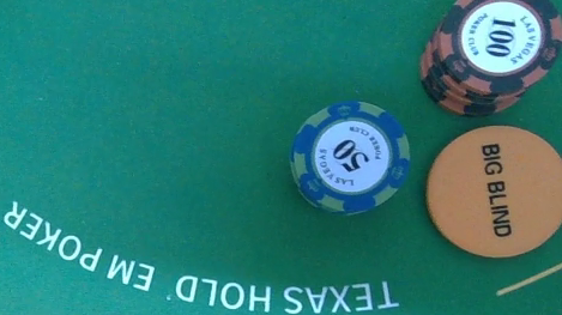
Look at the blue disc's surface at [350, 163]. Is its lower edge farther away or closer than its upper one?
Closer
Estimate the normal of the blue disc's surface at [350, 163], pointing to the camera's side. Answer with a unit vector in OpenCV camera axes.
(0.05, -0.23, -0.97)
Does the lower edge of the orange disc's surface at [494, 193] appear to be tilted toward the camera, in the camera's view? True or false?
True
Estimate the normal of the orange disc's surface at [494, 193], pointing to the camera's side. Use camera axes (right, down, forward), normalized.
(0.06, -0.21, -0.97)
